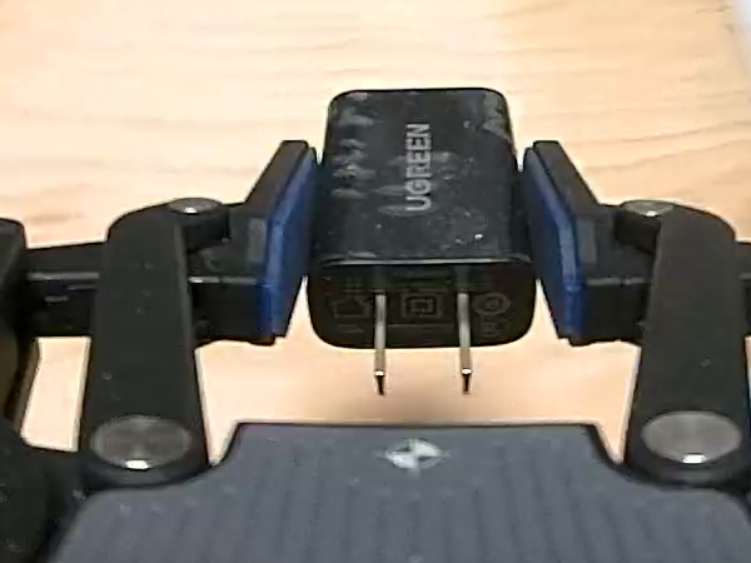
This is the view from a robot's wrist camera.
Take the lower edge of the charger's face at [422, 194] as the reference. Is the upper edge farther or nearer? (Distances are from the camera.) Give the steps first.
Normal (right, down, forward): [-0.07, -0.64, -0.76]
Result: Farther.

